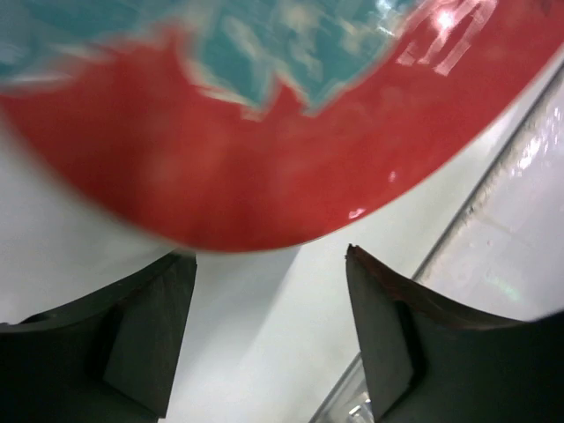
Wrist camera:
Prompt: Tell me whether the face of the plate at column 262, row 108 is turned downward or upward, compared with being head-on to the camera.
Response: downward

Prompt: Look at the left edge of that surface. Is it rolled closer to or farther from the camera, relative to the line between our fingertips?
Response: closer to the camera

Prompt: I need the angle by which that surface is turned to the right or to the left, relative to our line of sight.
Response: 27° to the right

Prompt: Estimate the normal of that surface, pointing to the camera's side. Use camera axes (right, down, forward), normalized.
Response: [0.48, 0.49, -0.73]

